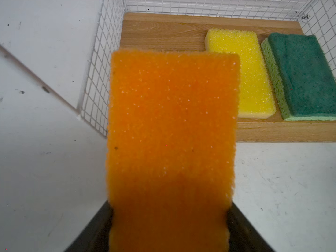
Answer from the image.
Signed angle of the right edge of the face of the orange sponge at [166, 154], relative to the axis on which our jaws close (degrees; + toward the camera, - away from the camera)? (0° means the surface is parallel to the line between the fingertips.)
-1

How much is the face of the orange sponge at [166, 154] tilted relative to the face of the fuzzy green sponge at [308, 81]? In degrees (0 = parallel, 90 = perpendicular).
20°

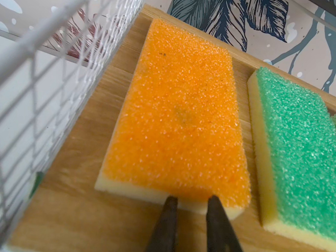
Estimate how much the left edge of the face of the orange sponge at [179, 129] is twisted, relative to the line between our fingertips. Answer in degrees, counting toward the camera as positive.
21

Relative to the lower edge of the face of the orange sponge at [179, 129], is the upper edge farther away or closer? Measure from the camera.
Farther away

